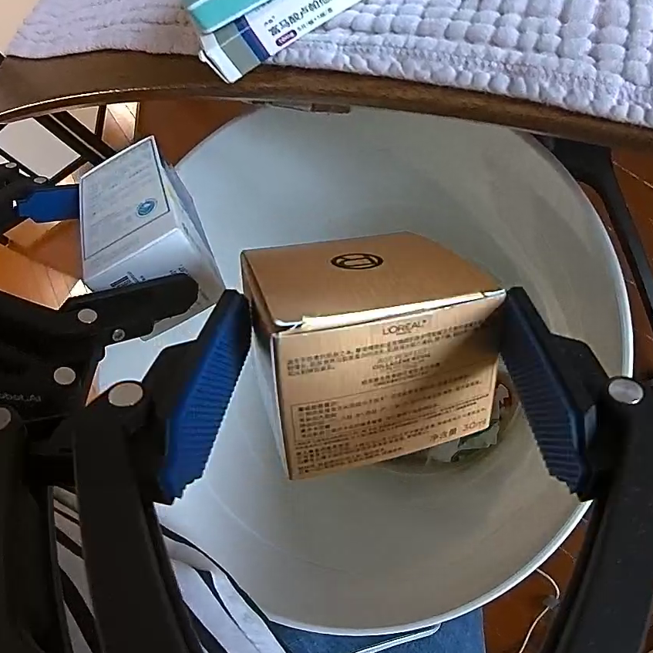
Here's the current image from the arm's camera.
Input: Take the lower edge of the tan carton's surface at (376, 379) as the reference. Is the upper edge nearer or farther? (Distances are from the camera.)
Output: Nearer
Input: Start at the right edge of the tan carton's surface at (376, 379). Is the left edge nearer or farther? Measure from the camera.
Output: Nearer
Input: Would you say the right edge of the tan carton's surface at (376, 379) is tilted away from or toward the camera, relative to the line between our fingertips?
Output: Away
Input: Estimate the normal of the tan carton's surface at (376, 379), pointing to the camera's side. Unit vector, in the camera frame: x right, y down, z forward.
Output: x=0.23, y=0.49, z=-0.84
